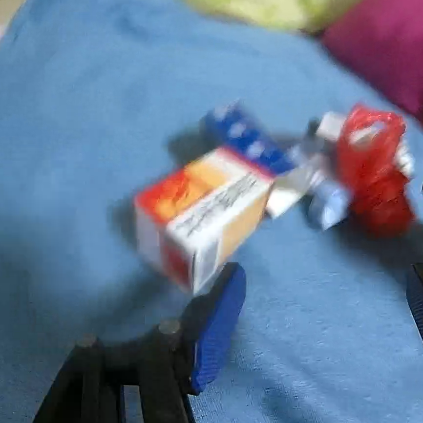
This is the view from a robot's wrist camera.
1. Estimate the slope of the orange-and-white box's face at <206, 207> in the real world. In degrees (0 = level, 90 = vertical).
0°
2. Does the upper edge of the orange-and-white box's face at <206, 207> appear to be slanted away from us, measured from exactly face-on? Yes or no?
Yes
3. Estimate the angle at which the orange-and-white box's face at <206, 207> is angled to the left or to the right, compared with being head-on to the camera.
11° right
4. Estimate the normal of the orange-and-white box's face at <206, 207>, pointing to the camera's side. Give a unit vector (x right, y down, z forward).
(0.17, -0.62, -0.77)
